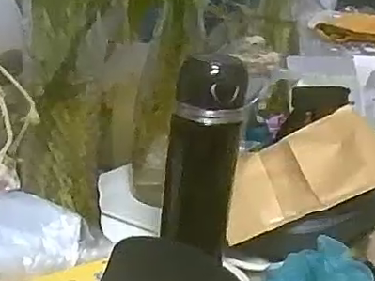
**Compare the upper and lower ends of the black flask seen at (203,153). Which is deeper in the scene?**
Lower.

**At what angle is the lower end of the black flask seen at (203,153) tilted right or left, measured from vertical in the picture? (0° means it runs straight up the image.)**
9° left.

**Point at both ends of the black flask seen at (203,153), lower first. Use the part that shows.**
(189,251) and (219,54)

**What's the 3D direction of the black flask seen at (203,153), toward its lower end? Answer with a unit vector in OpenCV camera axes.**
(-0.13, 0.94, 0.32)

